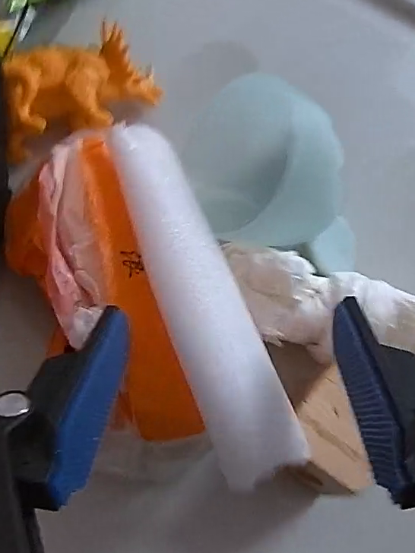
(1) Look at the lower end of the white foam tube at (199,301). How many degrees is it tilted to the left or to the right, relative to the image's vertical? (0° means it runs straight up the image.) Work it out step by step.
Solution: Ends: lower (277,477); upper (129,121)
Result: 23° to the right
